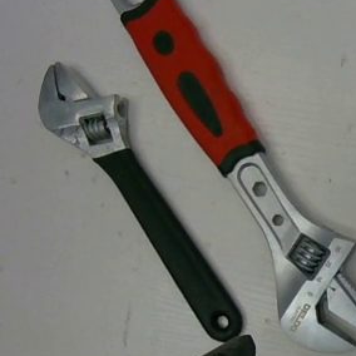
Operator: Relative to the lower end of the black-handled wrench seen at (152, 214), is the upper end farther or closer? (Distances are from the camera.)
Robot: Farther.
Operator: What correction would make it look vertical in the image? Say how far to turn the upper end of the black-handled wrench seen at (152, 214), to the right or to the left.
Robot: Turn it 34° right.
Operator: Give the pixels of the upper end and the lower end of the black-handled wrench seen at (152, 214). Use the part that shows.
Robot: (52, 65) and (235, 336)
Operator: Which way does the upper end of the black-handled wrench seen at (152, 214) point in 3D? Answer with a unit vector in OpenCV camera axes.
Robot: x=-0.49, y=-0.81, z=0.33
